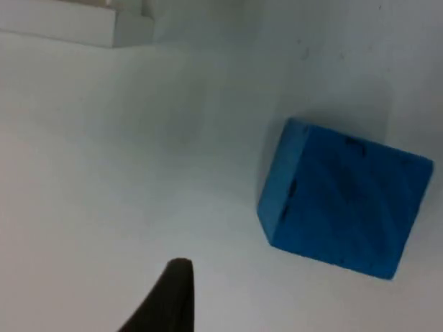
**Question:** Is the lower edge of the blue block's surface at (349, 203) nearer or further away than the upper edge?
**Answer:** Further away.

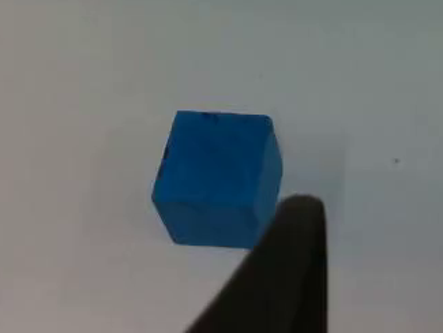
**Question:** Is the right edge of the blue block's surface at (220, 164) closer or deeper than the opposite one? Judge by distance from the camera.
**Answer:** Closer.

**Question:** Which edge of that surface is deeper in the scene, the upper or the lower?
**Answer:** The upper edge.

